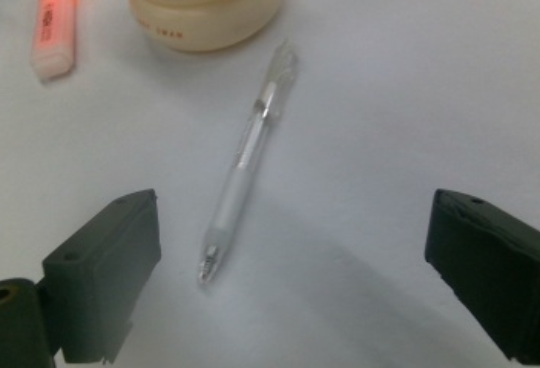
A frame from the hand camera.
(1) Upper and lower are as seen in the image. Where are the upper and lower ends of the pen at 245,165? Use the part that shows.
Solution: 292,44 and 200,284
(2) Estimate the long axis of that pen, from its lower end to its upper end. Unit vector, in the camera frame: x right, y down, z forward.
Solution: [0.29, -0.85, 0.44]
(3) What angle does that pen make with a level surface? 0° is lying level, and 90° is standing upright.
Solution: 0 degrees
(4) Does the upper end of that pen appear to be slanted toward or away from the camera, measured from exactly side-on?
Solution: away from the camera
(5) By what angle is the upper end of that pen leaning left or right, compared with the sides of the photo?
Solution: right by 21 degrees
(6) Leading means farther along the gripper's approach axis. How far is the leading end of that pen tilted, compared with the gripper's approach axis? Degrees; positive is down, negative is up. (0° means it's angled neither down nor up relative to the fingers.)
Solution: -46
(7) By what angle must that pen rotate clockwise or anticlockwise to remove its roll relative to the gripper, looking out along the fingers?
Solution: turn it anticlockwise by 23 degrees
